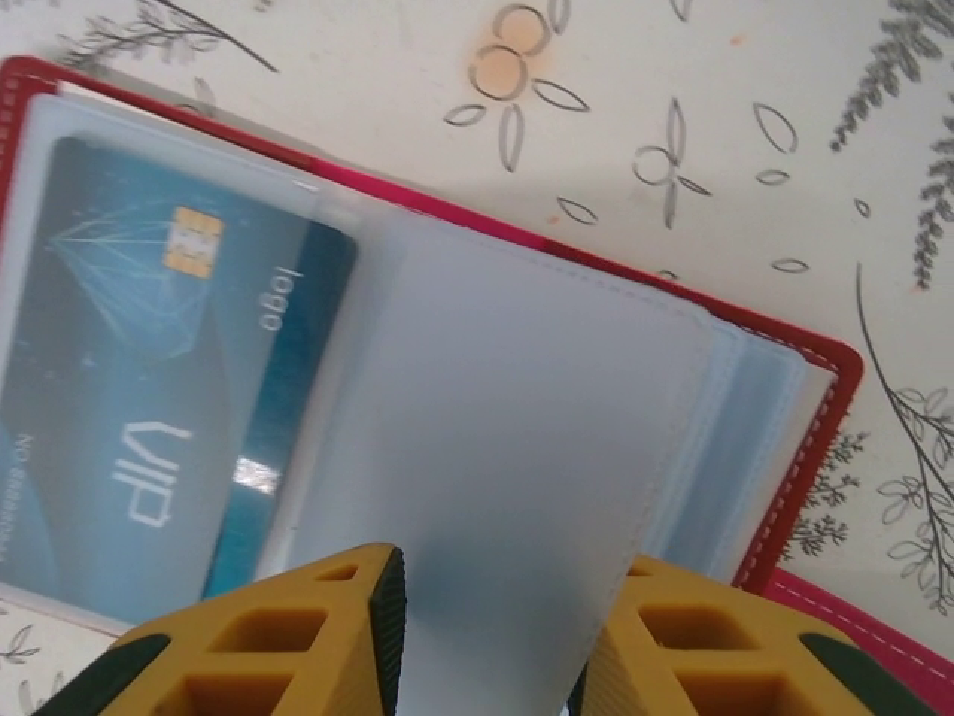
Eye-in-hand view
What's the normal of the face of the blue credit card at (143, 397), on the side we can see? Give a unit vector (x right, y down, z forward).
(-0.12, 0.14, -0.98)

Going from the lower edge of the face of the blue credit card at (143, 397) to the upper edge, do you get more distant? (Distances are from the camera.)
no

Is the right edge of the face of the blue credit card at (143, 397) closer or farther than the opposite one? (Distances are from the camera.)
closer

